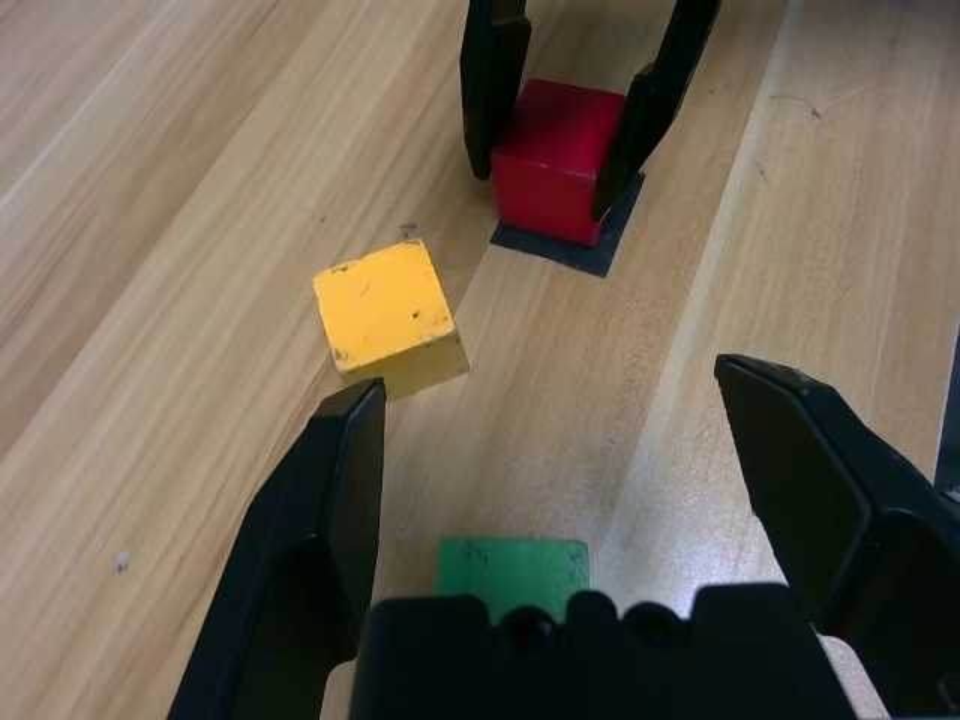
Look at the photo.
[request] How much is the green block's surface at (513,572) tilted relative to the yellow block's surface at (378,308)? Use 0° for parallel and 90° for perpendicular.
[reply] 2°
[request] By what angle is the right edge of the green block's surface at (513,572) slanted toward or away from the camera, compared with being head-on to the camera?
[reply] 2° toward
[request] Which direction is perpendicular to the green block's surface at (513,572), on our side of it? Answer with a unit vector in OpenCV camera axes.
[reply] (-0.09, -0.40, -0.91)
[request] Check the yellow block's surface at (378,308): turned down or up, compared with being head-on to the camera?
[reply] up
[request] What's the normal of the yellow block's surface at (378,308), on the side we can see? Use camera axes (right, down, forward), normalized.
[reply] (-0.09, -0.37, -0.92)
